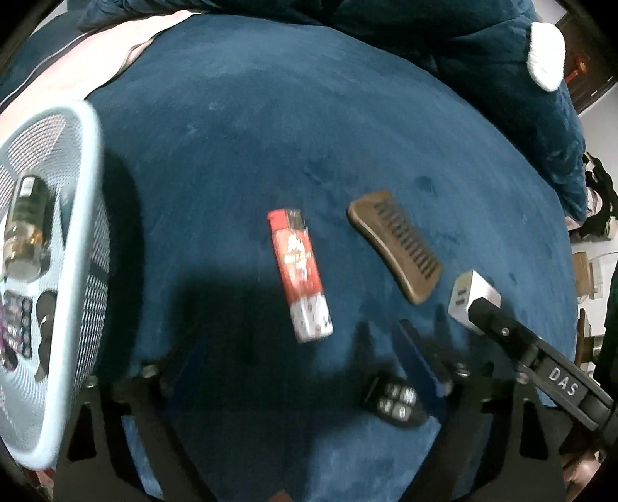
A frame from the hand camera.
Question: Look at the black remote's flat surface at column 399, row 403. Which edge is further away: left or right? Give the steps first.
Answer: Normal (right, down, forward): [0.24, -0.36, -0.90]
Result: the right edge

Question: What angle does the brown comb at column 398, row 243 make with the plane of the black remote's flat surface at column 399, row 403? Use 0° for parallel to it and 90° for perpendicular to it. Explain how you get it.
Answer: Ends: upper column 361, row 194; lower column 432, row 295
Axis, lower to upper (right, down, forward): [-0.57, -0.81, 0.14]
Other normal: [0.24, -0.36, -0.90]
Result: 2 deg

